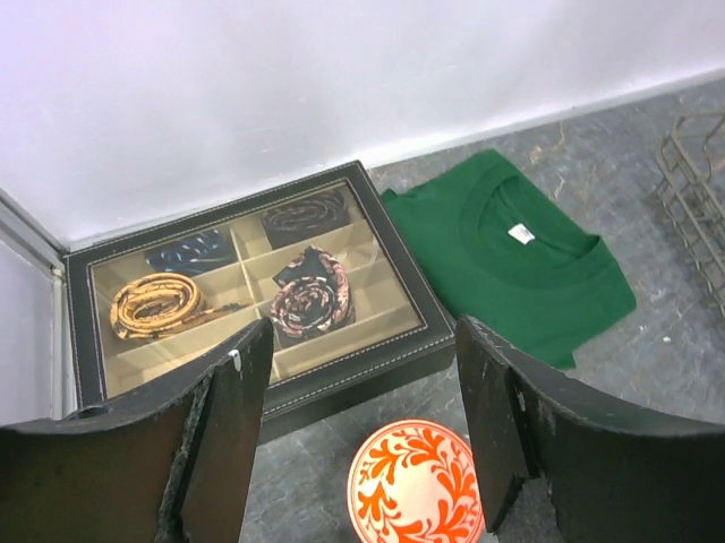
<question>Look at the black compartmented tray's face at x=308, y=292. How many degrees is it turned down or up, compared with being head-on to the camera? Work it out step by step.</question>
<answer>Normal (right, down, forward): x=-0.03, y=-0.55, z=-0.84
Result: Up by 31 degrees</answer>
